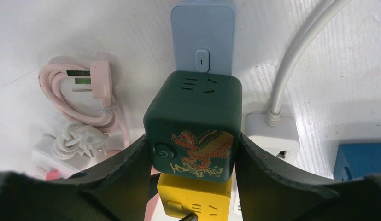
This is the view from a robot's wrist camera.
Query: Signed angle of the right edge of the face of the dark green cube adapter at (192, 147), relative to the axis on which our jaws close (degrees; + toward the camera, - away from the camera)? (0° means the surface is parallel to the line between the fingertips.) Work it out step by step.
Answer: Normal (right, down, forward): x=-0.20, y=0.54, z=-0.81
Line between the fingertips: x=1.00, y=0.00, z=-0.02
Result: 11
